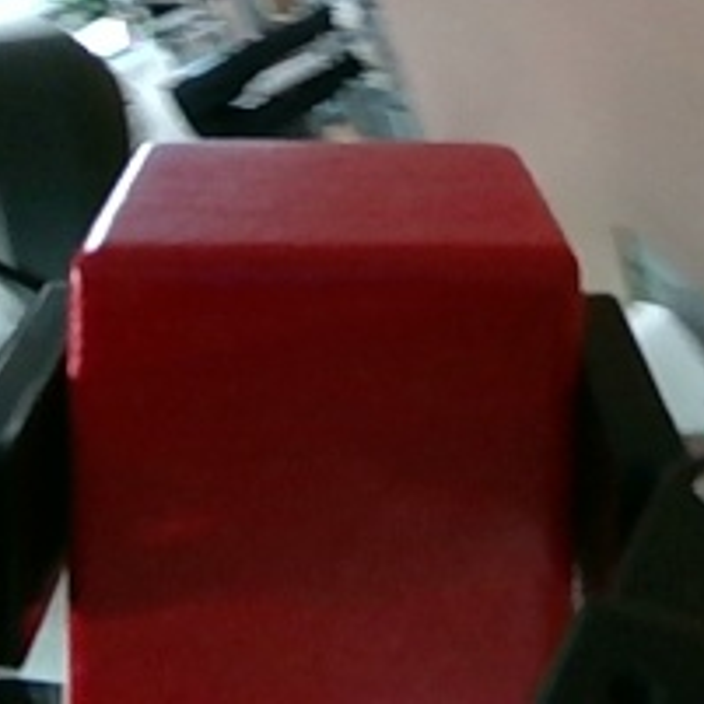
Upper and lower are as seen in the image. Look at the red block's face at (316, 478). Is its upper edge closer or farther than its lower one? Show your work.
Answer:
Normal (right, down, forward): [-0.02, 0.36, -0.93]
Result: closer
